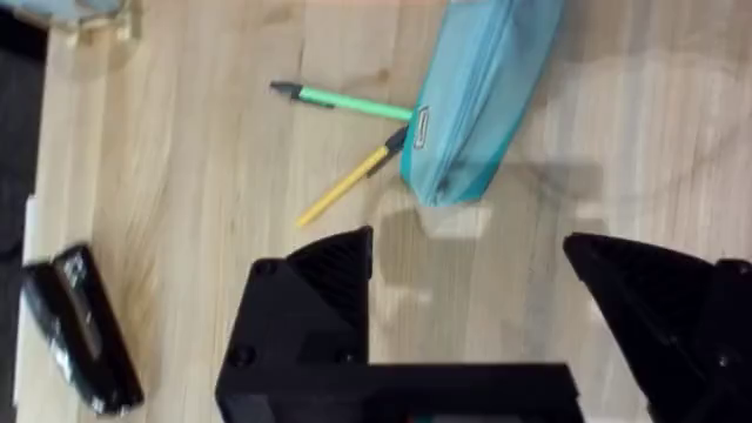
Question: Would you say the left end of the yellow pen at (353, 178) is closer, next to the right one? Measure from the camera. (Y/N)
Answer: N

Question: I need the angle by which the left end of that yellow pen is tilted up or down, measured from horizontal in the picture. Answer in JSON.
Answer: {"direction": "down", "degrees": 39}

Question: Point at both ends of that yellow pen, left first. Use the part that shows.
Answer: (296, 224) and (409, 132)

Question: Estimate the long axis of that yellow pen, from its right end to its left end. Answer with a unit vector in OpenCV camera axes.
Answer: (-0.77, 0.61, 0.19)

